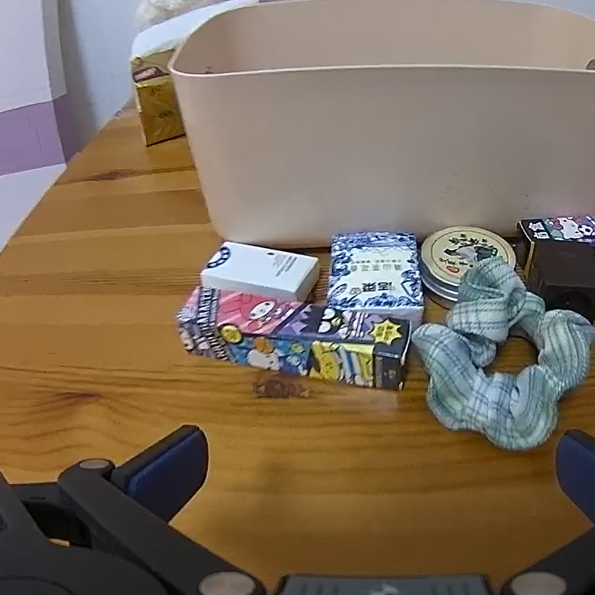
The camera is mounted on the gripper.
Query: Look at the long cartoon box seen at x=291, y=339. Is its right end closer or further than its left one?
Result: Closer.
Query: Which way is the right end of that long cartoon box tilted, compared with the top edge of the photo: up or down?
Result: Down.
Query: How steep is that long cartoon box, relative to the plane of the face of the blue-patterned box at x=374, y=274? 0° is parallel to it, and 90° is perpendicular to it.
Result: 3 deg.
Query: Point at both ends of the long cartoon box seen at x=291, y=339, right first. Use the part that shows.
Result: x=406, y=363 and x=177, y=313
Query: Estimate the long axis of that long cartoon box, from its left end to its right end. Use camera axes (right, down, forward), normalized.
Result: (0.93, 0.18, -0.31)
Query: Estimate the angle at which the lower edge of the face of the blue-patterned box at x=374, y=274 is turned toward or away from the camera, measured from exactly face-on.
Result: Toward the camera by 50 deg.
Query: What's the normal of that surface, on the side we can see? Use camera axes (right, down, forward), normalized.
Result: (-0.13, -0.74, -0.66)
